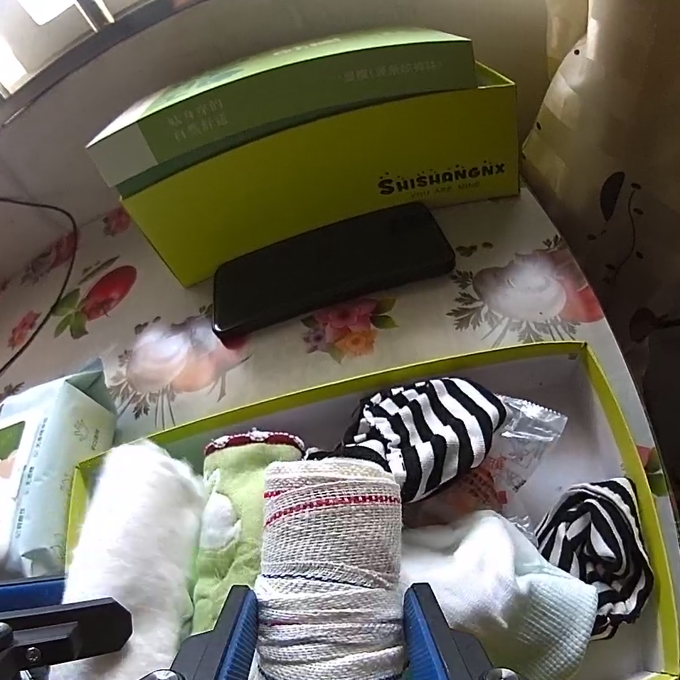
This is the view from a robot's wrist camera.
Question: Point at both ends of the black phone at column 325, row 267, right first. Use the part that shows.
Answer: column 447, row 233 and column 206, row 311

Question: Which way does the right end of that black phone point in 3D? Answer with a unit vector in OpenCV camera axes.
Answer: (0.95, -0.30, -0.09)

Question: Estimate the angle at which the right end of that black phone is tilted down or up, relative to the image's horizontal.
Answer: 18 degrees up

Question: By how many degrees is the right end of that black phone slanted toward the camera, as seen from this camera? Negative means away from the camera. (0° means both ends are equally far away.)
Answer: 4

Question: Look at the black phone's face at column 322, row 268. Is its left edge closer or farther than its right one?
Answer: Farther

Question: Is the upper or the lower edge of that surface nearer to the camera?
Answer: Lower

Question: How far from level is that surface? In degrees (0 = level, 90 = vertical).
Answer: 1 degree

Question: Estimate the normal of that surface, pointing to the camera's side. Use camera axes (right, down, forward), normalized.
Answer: (-0.26, -0.58, -0.77)

